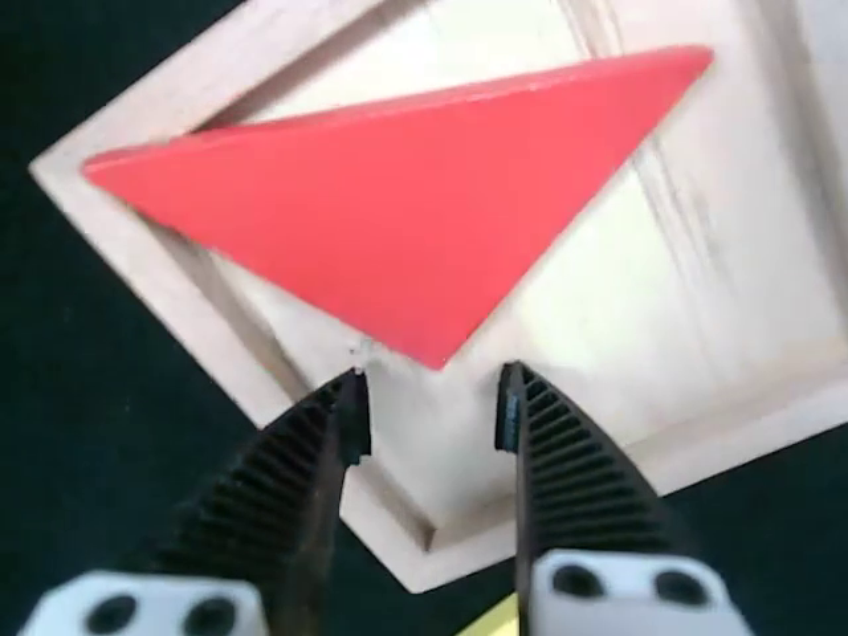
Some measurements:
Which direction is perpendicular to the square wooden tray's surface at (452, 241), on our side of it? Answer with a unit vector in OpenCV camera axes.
(0.03, 0.50, -0.86)
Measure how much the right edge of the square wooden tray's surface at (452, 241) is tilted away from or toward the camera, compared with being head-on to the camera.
Away by 4°
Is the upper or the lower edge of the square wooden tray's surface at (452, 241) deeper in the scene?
Lower
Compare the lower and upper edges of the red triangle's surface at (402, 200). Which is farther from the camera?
Lower
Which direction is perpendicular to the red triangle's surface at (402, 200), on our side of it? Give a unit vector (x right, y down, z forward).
(0.02, 0.50, -0.87)
